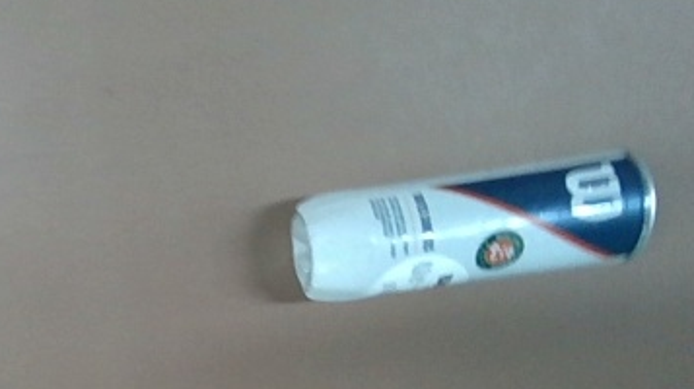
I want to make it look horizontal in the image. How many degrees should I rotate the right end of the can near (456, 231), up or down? turn it down by 9 degrees
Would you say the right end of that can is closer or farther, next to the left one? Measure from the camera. farther
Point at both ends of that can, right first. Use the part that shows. (655, 201) and (293, 255)
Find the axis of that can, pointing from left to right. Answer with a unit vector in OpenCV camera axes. (0.96, -0.12, 0.25)
